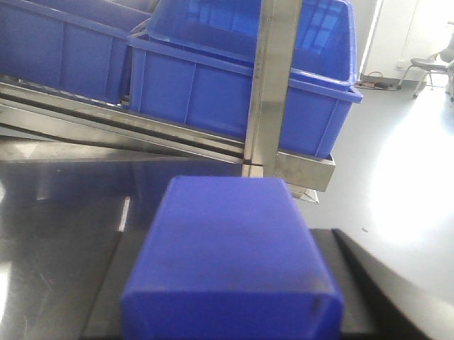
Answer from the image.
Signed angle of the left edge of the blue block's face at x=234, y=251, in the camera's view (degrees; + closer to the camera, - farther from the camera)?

-1

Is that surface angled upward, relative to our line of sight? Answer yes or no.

yes

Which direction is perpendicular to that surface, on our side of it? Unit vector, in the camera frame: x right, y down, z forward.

x=-0.02, y=-0.91, z=-0.41

